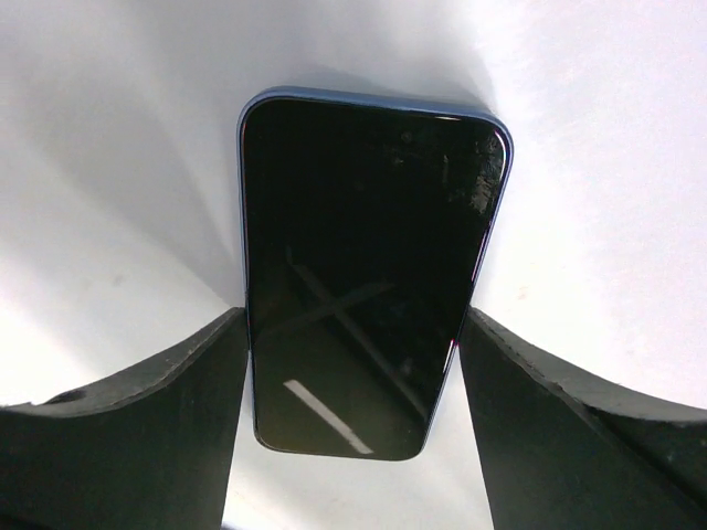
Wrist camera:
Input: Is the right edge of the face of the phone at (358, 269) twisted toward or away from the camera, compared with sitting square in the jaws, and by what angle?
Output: 3° toward.
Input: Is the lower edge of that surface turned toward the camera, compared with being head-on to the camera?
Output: No.
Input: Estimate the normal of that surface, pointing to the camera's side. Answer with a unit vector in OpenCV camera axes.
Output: (-0.06, 0.52, -0.85)
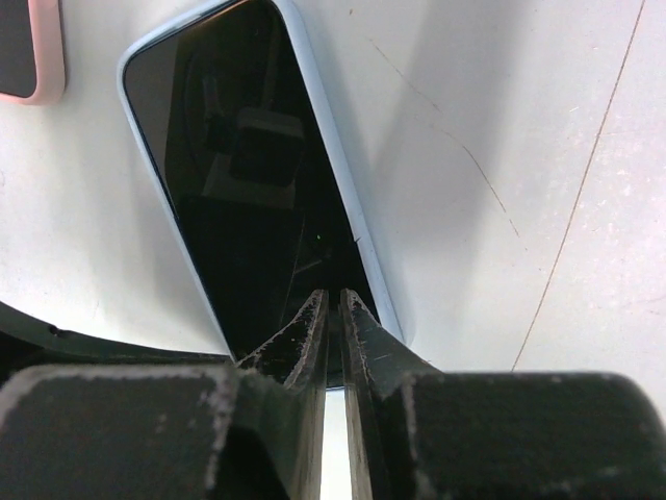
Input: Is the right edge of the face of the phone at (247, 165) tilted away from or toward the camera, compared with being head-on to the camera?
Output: Toward.
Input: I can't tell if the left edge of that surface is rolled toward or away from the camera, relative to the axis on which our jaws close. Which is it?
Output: Away.
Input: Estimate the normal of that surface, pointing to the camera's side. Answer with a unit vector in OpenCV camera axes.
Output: (-0.36, 0.31, -0.88)
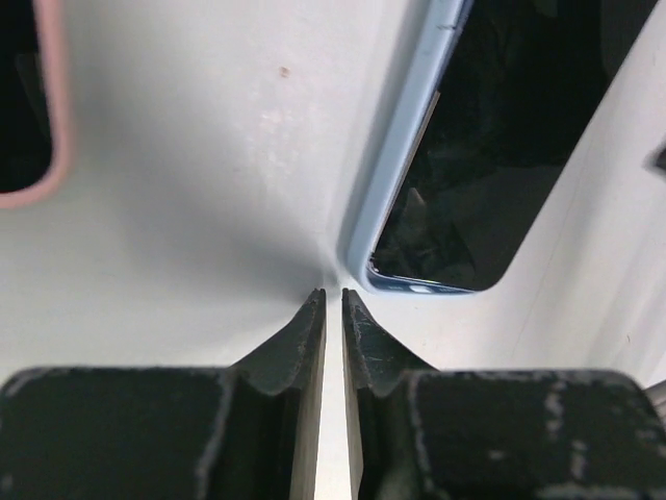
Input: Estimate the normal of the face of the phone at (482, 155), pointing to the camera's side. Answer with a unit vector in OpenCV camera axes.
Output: (0.41, 0.39, -0.82)
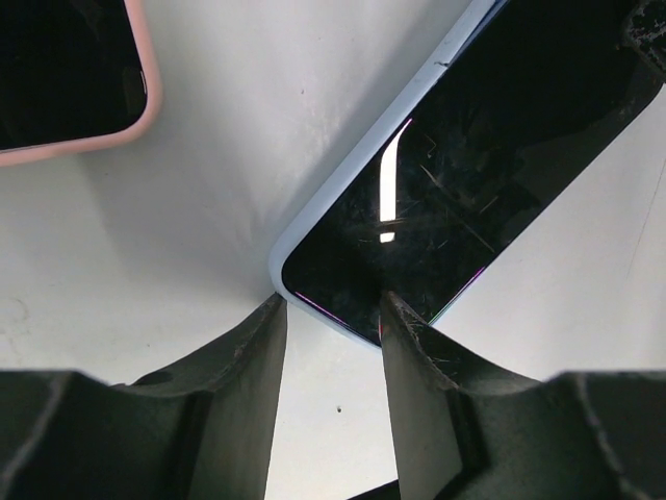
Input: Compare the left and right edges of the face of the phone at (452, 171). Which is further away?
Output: Right.
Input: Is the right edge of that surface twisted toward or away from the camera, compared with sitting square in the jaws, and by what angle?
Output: 18° away.
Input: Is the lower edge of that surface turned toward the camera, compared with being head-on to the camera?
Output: No.
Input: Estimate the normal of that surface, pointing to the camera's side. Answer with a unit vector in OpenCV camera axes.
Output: (0.30, 0.42, -0.86)
